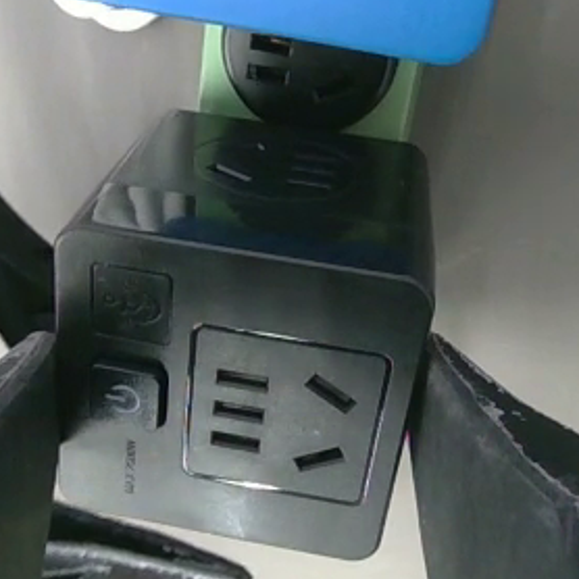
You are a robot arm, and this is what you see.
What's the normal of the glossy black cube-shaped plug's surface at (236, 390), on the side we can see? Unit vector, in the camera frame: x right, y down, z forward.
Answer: [-0.15, 0.46, -0.87]
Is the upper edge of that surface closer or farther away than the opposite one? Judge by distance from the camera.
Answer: closer
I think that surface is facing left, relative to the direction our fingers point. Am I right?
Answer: yes
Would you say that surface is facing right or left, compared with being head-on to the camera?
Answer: left
